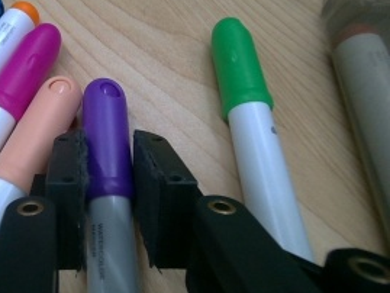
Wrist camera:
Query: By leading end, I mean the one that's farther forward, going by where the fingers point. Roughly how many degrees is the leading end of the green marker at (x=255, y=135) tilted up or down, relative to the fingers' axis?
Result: 43° up
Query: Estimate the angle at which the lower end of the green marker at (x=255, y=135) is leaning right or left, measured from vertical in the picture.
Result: 15° right
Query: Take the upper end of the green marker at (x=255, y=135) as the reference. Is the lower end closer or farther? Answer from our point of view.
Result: Closer
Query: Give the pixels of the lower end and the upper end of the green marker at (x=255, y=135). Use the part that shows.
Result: (x=288, y=261) and (x=224, y=18)
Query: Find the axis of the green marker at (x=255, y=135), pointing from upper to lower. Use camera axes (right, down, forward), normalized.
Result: x=0.13, y=0.89, z=-0.44
